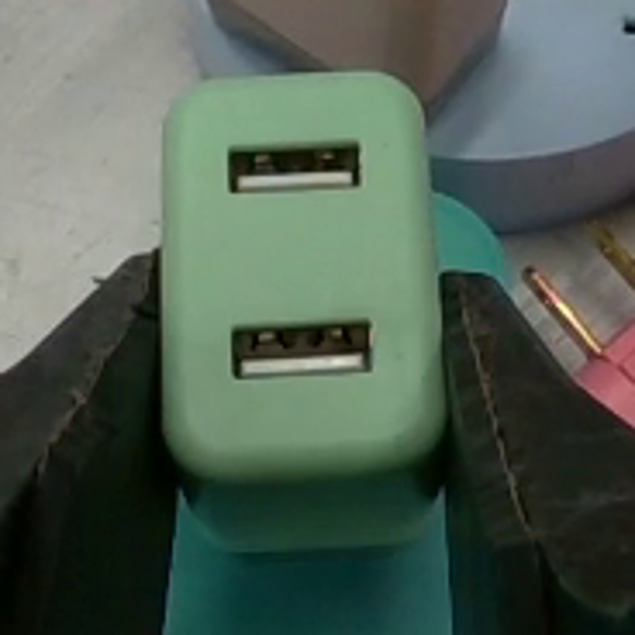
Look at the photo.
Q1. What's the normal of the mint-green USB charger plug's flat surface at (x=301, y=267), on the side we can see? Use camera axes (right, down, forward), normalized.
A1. [-0.03, -0.33, -0.94]

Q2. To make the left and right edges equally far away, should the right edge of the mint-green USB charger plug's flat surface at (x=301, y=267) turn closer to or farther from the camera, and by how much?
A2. turn it 2° farther from the camera

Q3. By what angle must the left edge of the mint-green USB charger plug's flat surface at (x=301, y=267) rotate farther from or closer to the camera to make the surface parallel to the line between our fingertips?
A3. turn it 1° farther from the camera

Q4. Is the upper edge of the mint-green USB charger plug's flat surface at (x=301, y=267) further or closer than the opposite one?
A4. further

